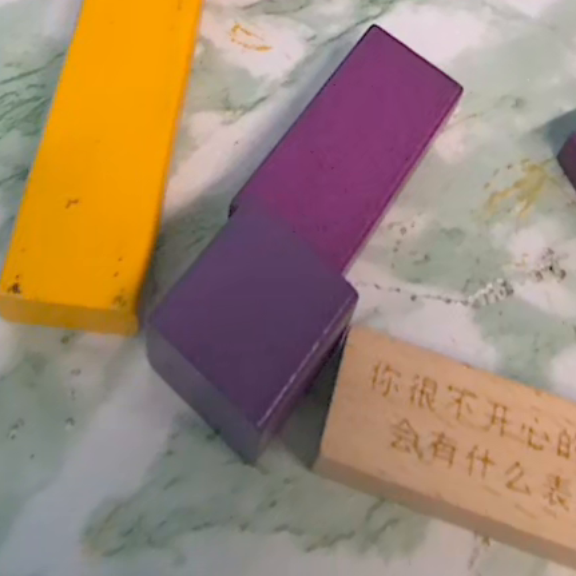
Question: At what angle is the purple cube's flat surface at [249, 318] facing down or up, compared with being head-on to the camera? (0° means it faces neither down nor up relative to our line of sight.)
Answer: 17 degrees up

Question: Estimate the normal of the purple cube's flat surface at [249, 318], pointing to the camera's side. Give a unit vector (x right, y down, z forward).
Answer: (0.07, -0.31, -0.95)

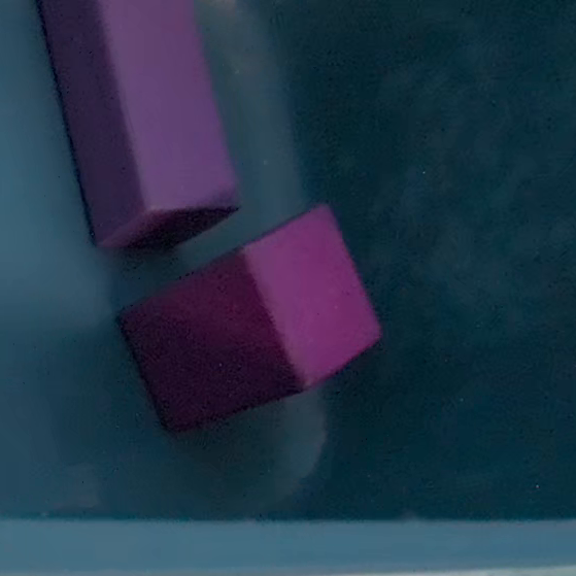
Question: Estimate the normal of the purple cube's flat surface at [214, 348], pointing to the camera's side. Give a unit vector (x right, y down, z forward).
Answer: (-0.36, 0.23, -0.90)

